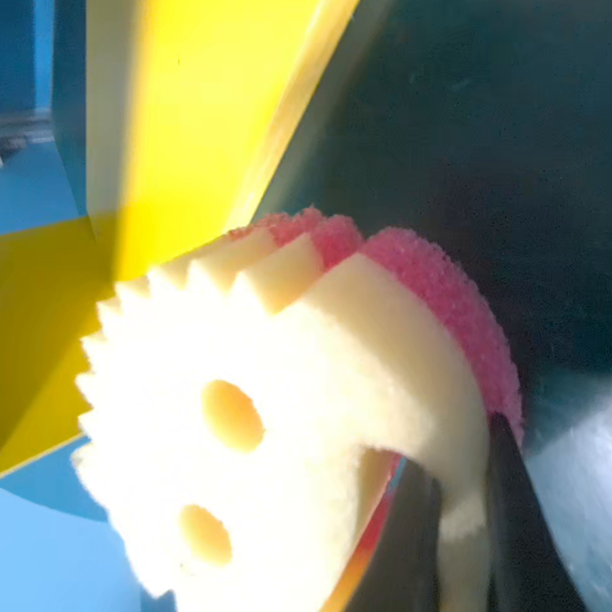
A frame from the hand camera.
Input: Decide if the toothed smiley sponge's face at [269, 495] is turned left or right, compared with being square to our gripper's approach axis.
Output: Left
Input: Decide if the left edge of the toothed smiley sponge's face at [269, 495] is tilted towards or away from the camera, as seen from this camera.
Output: Away
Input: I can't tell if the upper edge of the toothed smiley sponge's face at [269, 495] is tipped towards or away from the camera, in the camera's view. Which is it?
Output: Towards
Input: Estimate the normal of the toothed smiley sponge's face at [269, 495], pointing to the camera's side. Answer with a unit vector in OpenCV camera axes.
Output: x=-0.61, y=0.40, z=-0.69
